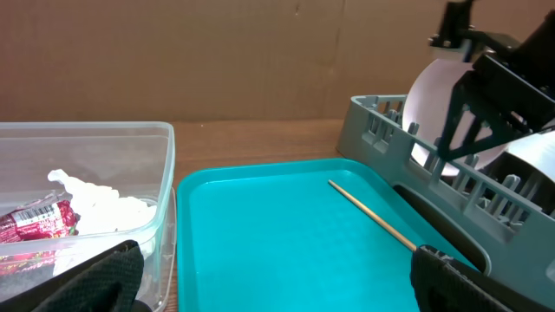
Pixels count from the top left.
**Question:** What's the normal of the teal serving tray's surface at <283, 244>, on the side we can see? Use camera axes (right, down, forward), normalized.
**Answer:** (0.09, -0.86, -0.50)

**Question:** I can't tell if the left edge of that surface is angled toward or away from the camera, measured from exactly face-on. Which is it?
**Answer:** toward the camera

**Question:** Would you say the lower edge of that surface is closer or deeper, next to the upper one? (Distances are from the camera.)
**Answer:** closer

